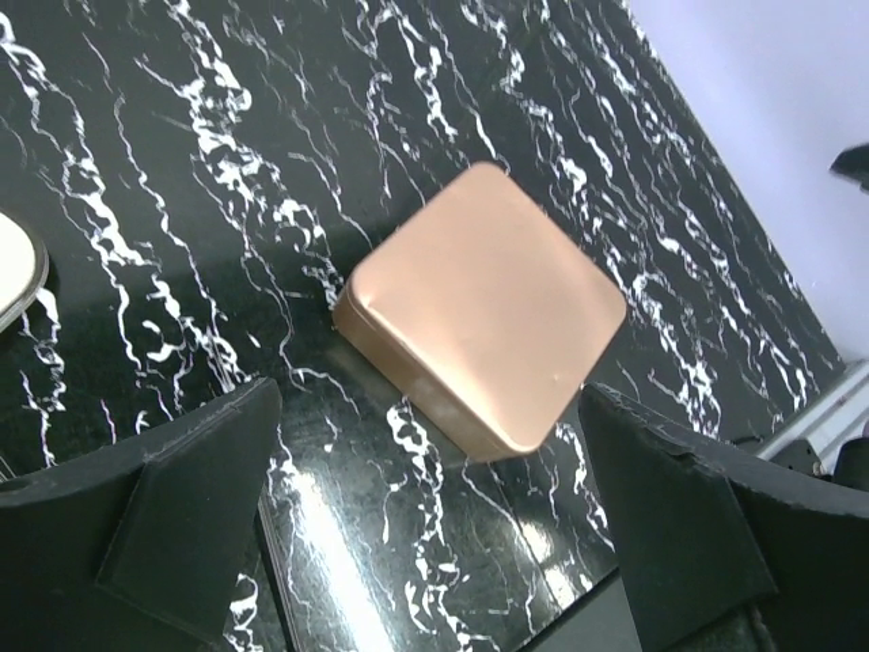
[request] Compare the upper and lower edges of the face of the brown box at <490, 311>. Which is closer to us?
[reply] Lower
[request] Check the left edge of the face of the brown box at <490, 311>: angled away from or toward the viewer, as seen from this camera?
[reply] Toward
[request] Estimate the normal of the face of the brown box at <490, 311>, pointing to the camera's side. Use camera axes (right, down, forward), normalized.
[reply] x=0.37, y=-0.33, z=-0.87
